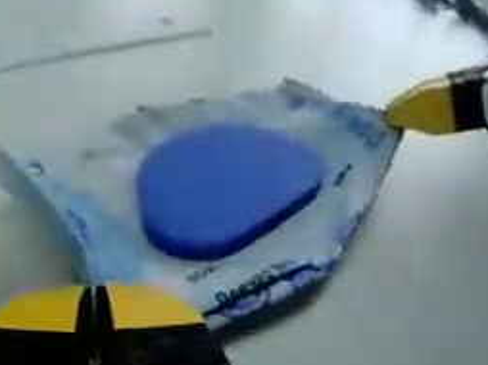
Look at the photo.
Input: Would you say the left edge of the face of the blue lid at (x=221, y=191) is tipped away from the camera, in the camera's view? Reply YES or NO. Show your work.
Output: Normal (right, down, forward): (0.25, -0.74, -0.62)
Result: NO
